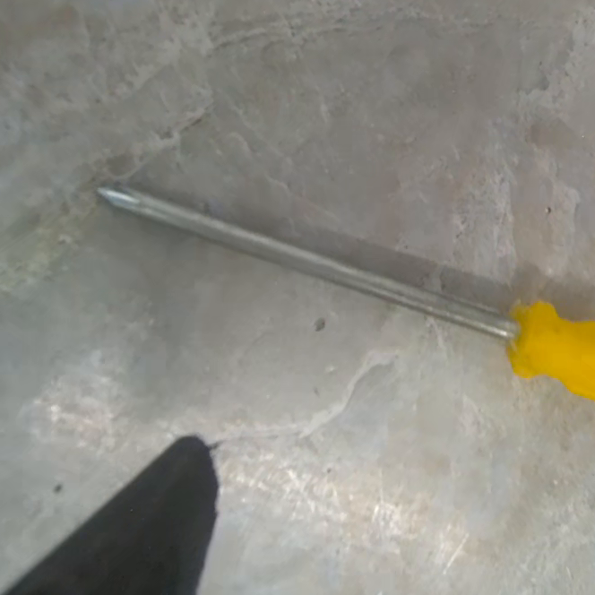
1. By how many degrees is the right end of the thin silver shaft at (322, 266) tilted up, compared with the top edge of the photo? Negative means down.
-19
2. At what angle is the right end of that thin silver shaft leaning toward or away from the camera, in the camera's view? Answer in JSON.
{"direction": "away", "degrees": 10}
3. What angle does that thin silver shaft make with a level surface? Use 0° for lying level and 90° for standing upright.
0 deg
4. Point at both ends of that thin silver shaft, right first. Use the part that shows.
(518, 333) and (97, 189)
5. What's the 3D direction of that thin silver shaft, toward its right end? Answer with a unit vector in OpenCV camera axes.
(0.94, 0.32, 0.13)
